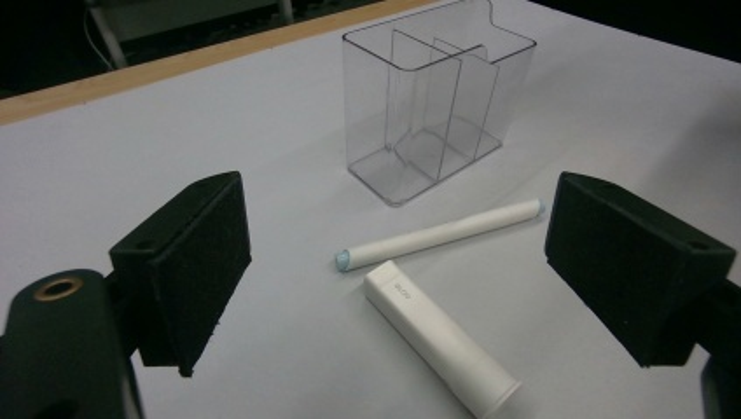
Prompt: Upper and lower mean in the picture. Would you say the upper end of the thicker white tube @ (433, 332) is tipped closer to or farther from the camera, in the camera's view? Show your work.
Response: Ends: upper (371, 270); lower (504, 404)
Axis, lower to upper (right, down, forward): (-0.62, -0.54, 0.57)
Result: farther

